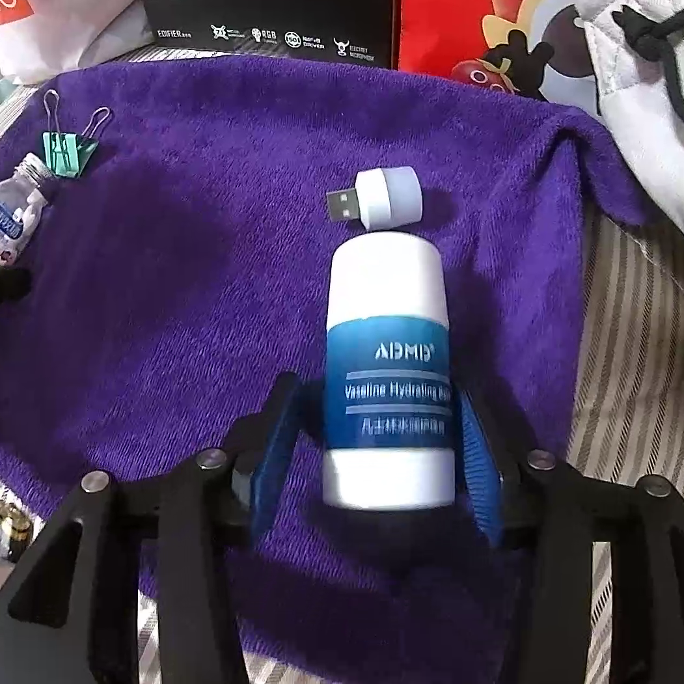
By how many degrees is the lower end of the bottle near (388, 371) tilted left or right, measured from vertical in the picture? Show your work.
Ends: lower (392, 510); upper (382, 231)
Result: 2 deg right
